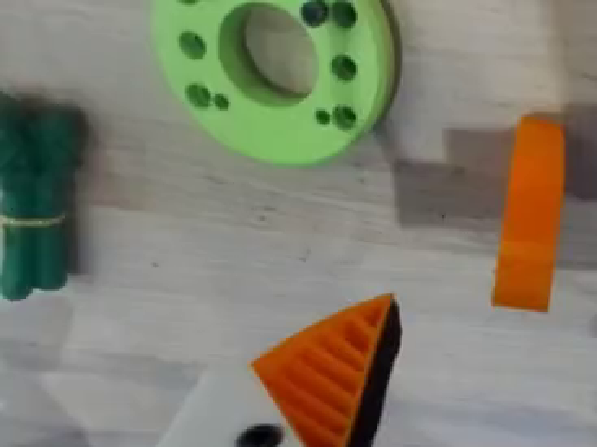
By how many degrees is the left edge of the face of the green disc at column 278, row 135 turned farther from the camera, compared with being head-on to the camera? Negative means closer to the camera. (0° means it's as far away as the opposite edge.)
23
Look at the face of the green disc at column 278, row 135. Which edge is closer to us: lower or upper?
upper
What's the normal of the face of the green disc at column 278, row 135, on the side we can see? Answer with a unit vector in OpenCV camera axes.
(-0.35, 0.41, -0.84)
